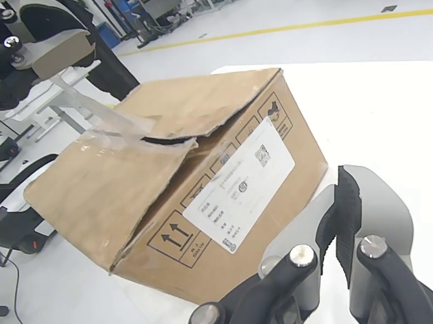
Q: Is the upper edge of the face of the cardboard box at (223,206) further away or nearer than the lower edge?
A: nearer
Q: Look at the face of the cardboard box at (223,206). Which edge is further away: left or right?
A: the right edge
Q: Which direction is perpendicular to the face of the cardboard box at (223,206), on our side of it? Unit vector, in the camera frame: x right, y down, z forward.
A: x=0.57, y=0.09, z=-0.82
